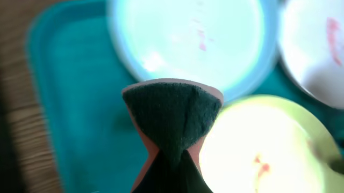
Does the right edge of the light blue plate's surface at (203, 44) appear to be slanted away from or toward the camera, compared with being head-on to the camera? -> away from the camera
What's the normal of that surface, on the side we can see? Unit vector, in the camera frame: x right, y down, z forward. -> (0.16, 0.02, -0.99)
